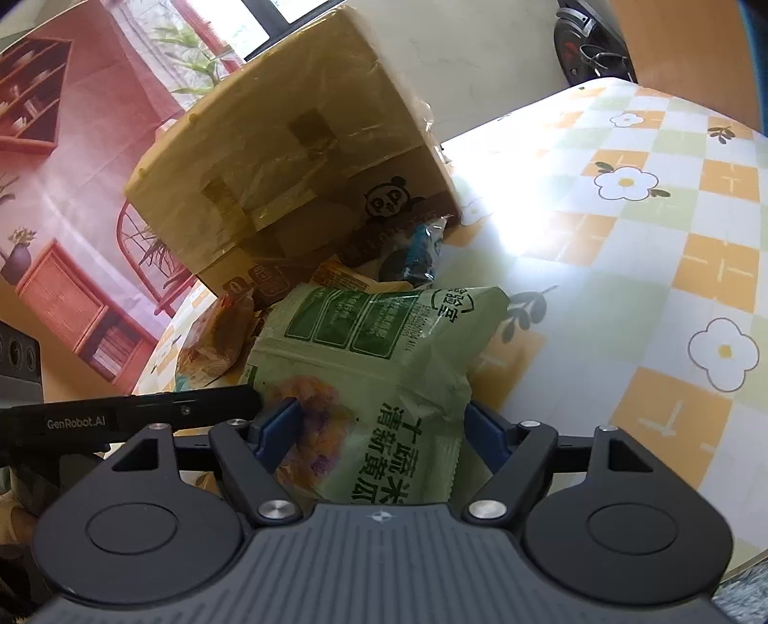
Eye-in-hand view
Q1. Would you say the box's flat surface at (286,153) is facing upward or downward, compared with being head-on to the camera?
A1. downward

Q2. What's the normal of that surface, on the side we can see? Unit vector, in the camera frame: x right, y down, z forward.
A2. x=-0.07, y=0.71, z=-0.71

